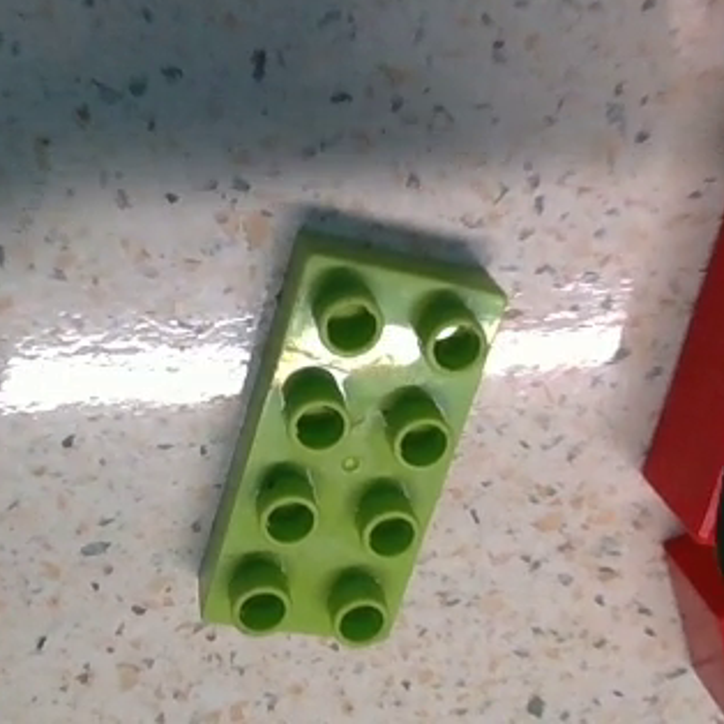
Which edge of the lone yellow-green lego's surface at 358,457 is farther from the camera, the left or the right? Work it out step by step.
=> Normal (right, down, forward): (0.16, 0.45, -0.88)
Result: right
